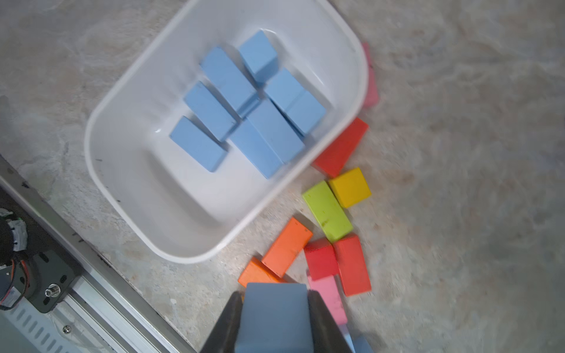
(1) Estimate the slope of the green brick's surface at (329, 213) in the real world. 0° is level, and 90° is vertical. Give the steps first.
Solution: Normal (right, down, forward): [0.00, 0.00, -1.00]
Up: [-0.02, -0.02, -1.00]
Result: 1 degree
